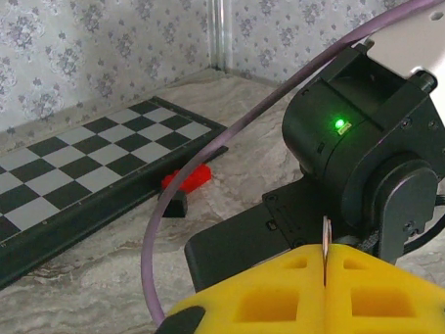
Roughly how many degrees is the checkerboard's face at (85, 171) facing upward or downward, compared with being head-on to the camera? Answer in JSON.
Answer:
{"direction": "up", "degrees": 55}
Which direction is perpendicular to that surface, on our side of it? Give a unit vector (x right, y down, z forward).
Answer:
x=-0.04, y=-0.81, z=-0.59
